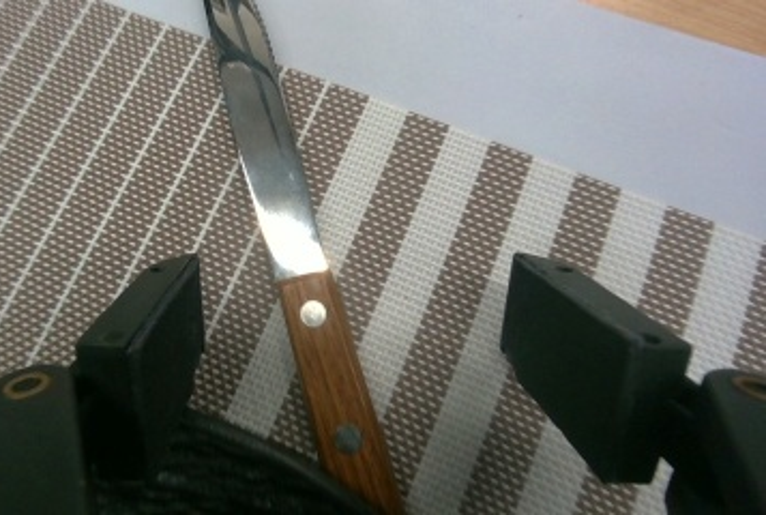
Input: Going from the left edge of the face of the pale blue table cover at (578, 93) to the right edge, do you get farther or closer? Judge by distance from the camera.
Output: farther
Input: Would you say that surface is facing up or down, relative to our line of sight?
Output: up
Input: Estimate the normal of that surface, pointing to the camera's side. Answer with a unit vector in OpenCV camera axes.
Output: (0.09, -0.22, -0.97)
